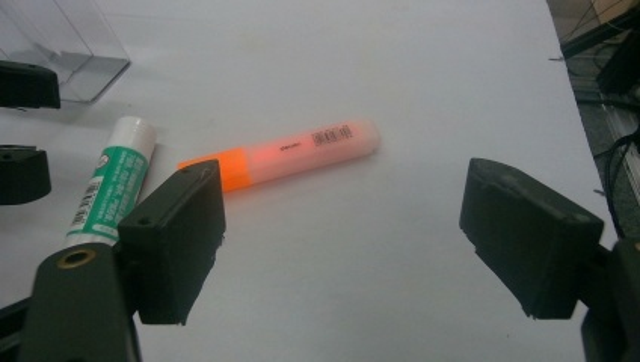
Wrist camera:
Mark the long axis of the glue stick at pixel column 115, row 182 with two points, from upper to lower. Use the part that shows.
column 142, row 119 and column 86, row 249
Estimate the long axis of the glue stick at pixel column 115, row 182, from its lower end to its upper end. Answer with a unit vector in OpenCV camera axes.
(-0.03, -0.80, 0.60)
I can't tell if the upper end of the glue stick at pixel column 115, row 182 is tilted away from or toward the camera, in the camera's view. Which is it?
away
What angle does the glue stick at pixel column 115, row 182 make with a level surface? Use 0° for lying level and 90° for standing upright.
1°
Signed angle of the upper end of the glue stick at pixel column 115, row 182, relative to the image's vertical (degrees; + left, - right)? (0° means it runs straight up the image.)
-23
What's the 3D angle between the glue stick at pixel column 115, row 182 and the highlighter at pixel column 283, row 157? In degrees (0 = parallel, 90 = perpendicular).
76°
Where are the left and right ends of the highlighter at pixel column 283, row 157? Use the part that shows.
column 183, row 184 and column 378, row 131
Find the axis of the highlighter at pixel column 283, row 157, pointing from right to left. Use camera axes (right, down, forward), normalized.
(-0.96, 0.27, -0.10)
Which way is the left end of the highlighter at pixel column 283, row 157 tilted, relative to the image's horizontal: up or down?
down
